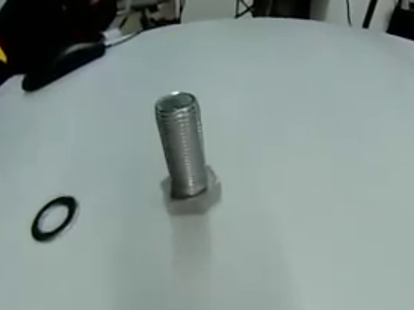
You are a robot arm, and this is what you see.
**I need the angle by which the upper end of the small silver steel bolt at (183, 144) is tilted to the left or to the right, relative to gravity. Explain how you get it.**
Ends: upper (175, 92); lower (191, 198)
Axis, lower to upper (right, down, forward): x=-0.07, y=-0.78, z=-0.62
Up: x=-0.09, y=-0.76, z=-0.65
Result: to the right by 1°

